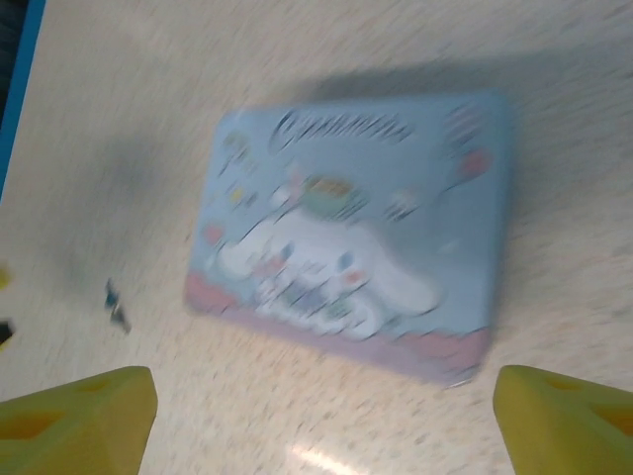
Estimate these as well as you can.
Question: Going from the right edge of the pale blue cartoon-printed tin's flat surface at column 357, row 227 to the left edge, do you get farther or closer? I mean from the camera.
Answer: farther

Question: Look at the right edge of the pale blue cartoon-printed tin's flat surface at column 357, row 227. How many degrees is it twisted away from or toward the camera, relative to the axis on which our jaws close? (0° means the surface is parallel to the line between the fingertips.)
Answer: 29° toward the camera

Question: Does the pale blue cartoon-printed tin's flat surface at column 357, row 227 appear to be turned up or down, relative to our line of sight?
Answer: up

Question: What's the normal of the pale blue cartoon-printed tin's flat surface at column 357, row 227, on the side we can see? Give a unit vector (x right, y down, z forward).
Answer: x=-0.49, y=-0.14, z=-0.86

